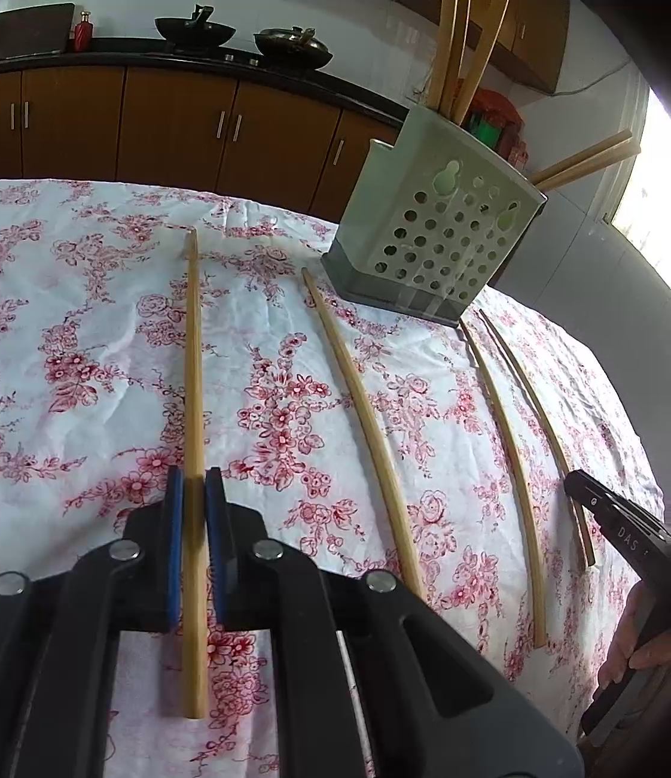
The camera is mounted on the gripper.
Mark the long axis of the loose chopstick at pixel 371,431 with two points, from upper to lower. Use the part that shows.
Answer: 303,268 and 416,600
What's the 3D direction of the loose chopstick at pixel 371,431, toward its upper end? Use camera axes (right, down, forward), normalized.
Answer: (-0.28, -0.79, 0.55)
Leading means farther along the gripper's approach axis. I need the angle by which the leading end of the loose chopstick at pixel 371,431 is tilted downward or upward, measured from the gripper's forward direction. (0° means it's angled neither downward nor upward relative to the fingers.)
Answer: Upward by 37 degrees
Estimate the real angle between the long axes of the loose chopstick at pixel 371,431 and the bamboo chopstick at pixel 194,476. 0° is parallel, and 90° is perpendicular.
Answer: 3 degrees
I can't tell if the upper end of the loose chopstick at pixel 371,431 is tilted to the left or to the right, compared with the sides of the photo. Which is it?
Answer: To the left
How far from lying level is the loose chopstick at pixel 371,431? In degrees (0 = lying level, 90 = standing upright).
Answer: 0 degrees
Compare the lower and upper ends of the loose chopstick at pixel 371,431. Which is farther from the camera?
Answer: The upper end
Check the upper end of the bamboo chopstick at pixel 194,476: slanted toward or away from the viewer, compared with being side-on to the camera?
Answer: Away from the viewer
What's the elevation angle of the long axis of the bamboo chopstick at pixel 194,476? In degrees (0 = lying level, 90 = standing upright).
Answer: 0 degrees
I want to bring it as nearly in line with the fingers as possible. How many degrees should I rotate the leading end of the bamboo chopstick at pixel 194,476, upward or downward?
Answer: Turn it downward by 36 degrees
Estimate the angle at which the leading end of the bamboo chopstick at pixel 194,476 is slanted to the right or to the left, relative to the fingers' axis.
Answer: 0 degrees
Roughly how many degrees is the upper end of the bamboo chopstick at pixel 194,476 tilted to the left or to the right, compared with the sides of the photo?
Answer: 0 degrees
